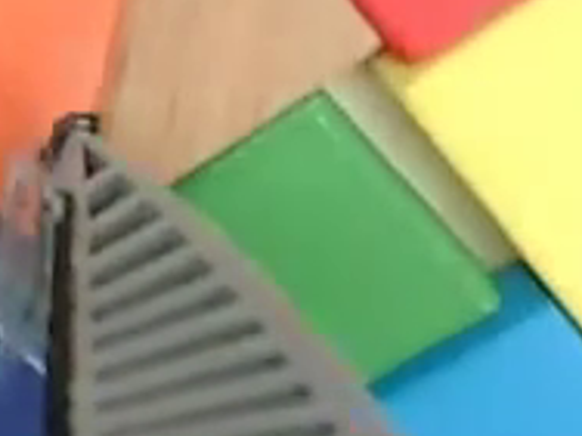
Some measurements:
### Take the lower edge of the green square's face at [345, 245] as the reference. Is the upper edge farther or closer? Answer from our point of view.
Closer.

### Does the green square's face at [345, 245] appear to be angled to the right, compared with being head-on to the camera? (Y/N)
Y

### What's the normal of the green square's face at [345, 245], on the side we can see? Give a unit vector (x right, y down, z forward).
(0.27, 0.61, -0.75)

